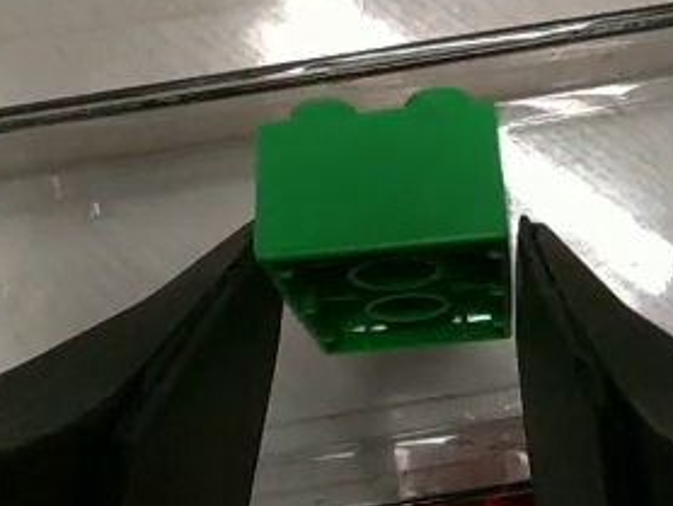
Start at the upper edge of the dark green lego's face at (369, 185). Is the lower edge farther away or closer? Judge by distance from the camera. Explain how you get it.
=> Normal (right, down, forward): x=-0.09, y=-0.22, z=-0.97
Result: closer
